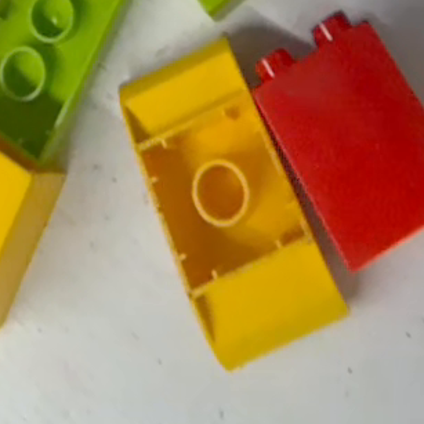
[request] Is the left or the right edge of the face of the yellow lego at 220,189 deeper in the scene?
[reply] Left
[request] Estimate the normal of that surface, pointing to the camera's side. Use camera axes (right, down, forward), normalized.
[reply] x=-0.16, y=0.01, z=-0.99
